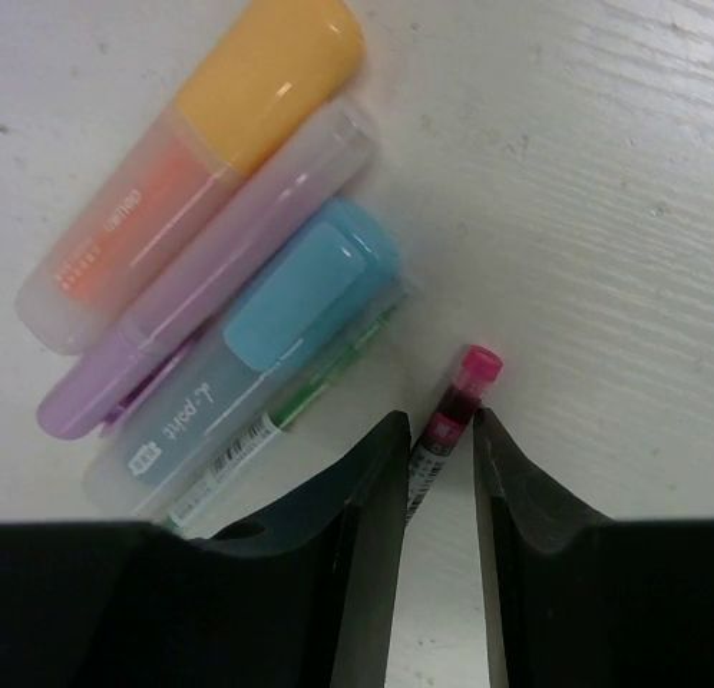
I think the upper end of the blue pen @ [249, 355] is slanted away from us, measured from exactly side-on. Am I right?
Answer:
nope
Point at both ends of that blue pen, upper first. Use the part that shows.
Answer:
[376, 222] and [102, 509]
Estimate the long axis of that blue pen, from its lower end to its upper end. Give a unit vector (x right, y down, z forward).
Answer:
[0.64, -0.61, -0.46]
